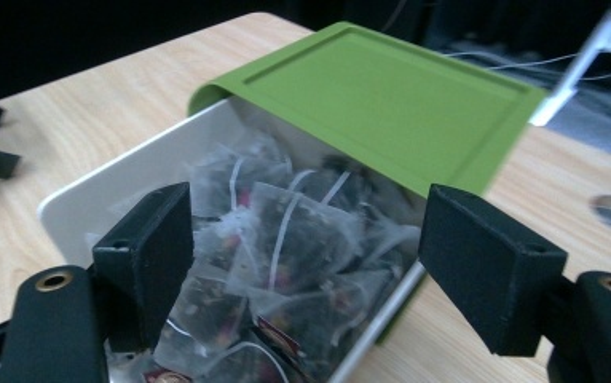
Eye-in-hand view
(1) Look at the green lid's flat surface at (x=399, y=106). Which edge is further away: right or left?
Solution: the right edge
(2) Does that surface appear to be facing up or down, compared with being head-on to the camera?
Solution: up
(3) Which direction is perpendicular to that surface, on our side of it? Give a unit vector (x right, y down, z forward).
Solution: x=0.08, y=-0.70, z=-0.71
